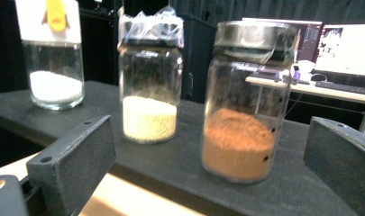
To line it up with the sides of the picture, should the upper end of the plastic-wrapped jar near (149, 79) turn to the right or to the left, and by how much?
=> Turn it 2 deg left
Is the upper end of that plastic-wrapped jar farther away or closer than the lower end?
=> Closer
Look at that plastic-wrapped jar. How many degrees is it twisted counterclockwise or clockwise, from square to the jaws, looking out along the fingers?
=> 5 deg CW
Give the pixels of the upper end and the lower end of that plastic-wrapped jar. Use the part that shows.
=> (152, 10) and (148, 142)
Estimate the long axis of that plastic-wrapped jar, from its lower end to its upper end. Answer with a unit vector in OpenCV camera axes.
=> (0.08, -0.95, -0.29)
